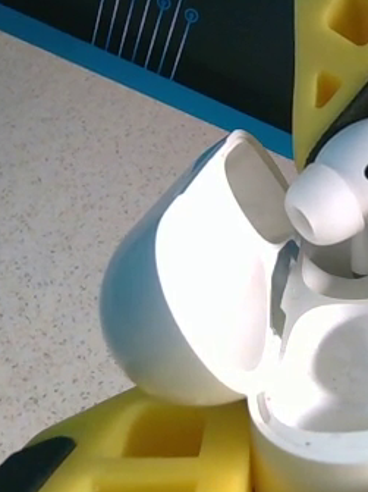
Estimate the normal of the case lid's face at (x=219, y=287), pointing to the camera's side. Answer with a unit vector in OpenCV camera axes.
(0.72, -0.31, -0.62)
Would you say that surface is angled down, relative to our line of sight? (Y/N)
N
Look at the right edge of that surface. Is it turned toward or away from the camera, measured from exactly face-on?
Away.
